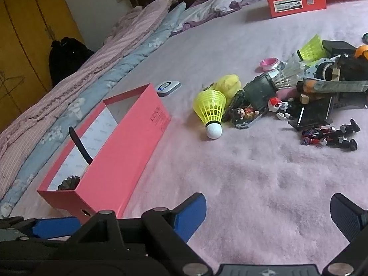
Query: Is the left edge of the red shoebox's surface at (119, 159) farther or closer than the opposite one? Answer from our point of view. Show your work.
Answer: Normal (right, down, forward): (0.83, -0.15, -0.54)
Result: Closer
